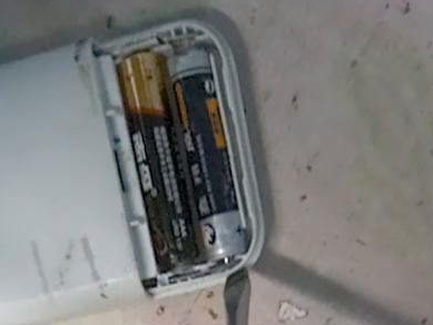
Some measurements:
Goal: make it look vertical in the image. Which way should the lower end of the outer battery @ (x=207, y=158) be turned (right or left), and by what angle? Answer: turn it left by 11°
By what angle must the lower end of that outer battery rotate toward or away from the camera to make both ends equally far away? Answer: turn it away from the camera by 9°
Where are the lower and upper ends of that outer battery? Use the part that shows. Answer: (x=226, y=257) and (x=186, y=50)
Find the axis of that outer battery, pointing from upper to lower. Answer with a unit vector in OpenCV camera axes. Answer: (0.21, 0.97, -0.15)
